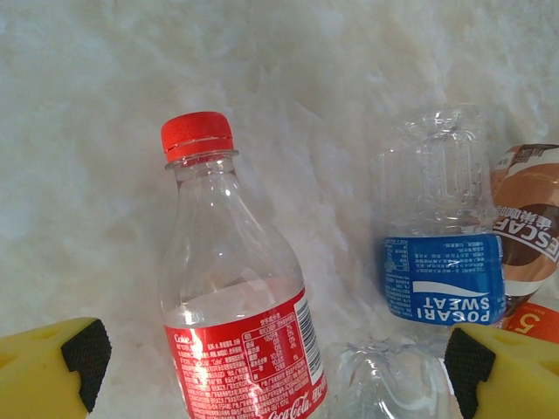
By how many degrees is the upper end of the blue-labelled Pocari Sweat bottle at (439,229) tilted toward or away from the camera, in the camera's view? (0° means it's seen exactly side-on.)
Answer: 6 degrees away
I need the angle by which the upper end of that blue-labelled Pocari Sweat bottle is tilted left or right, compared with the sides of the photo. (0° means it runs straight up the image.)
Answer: 4 degrees left
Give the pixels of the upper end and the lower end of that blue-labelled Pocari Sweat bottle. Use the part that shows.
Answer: (429,108) and (448,357)
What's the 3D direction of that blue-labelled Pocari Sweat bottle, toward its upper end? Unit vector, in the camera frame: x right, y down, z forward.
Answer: (0.00, -0.99, 0.17)
